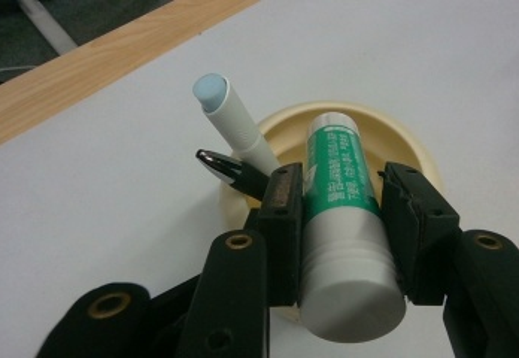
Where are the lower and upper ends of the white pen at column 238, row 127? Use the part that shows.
column 271, row 173 and column 202, row 77
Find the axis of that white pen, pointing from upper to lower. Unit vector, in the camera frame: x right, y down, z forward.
[0.38, 0.49, 0.78]
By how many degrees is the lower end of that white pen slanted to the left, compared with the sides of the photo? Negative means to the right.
-35
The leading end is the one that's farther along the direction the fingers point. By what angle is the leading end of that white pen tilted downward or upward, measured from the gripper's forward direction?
downward by 48°
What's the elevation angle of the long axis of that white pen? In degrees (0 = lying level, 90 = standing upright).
73°
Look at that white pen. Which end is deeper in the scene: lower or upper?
the lower end
